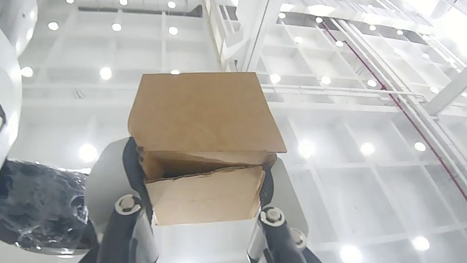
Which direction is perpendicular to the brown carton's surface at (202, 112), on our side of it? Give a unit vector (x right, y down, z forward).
[0.13, -0.74, -0.66]

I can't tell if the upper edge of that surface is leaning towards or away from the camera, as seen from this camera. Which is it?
Away.

